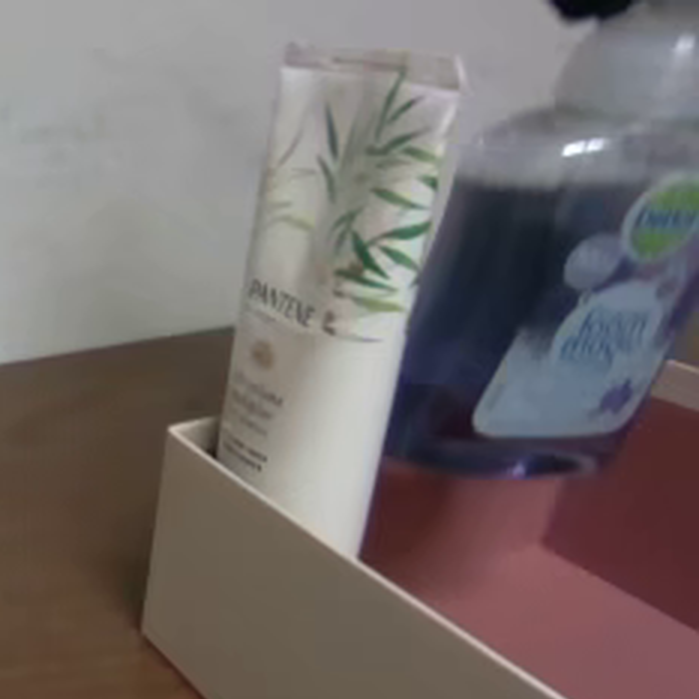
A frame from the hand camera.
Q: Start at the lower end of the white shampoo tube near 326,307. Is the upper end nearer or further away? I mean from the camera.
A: nearer
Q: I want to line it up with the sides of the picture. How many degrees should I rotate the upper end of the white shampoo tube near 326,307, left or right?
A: turn it left by 10°
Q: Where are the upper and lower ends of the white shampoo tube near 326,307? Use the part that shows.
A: 373,39 and 284,544
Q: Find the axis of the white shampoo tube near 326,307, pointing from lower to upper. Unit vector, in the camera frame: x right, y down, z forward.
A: [0.12, -0.95, -0.29]
